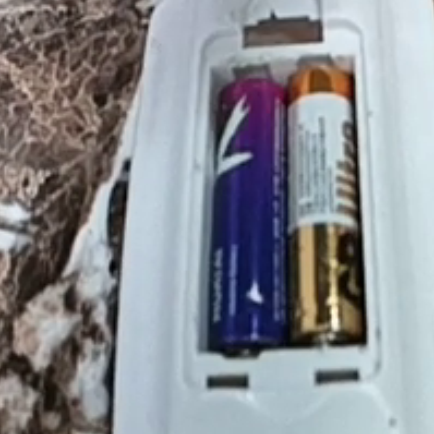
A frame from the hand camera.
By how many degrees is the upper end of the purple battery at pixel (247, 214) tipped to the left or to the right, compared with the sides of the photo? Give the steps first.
Ends: upper (249, 77); lower (248, 352)
Result: 0 degrees
